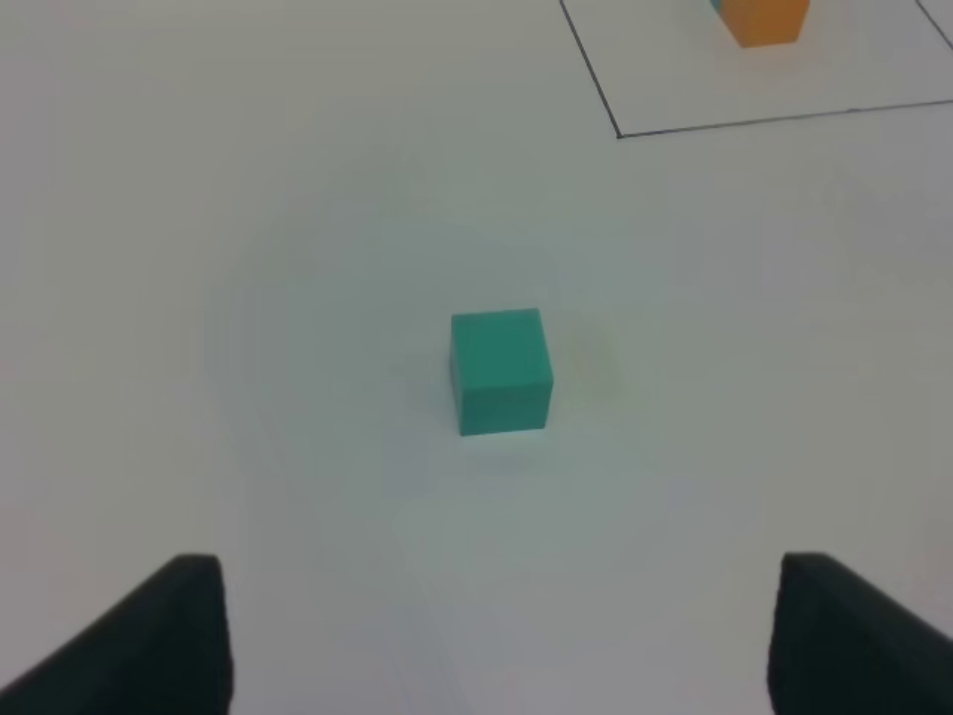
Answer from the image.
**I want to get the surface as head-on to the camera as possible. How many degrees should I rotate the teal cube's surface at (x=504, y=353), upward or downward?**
Turn it down by 36°

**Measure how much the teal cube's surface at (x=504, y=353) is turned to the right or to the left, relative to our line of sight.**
Right by 4°

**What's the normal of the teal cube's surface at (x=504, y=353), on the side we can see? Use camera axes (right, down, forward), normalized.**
x=0.04, y=-0.58, z=-0.82

